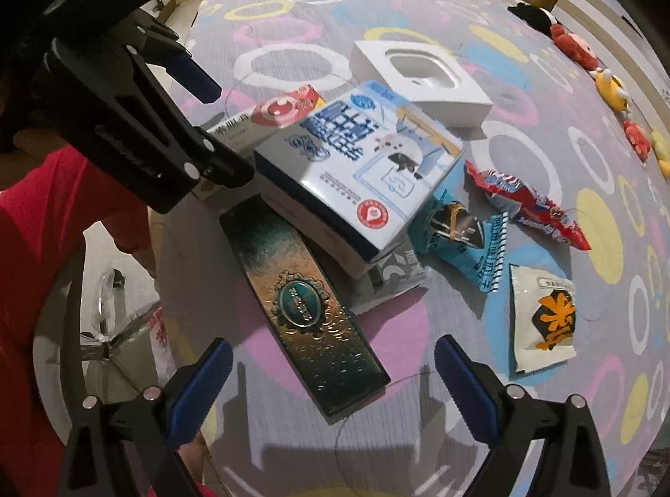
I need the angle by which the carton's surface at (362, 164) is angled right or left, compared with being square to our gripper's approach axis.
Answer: 6° right
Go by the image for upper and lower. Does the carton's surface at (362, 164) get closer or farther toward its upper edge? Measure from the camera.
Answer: Farther
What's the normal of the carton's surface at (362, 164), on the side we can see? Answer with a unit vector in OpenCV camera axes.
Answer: x=0.10, y=-0.36, z=-0.93
